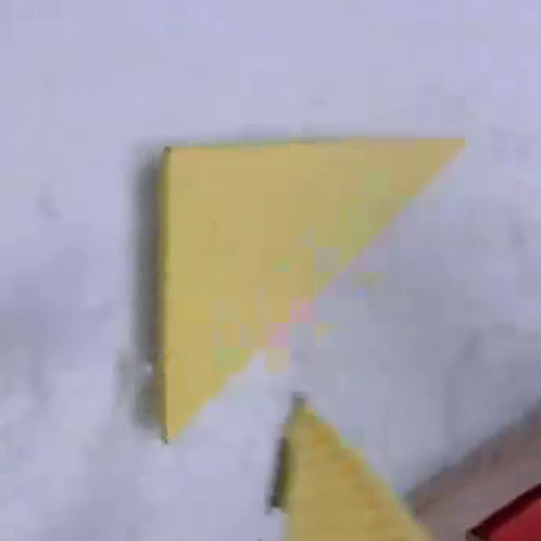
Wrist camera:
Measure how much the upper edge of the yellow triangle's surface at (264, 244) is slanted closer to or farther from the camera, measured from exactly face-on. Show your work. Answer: Normal (right, down, forward): [0.31, 0.04, -0.95]
Result: 0 degrees
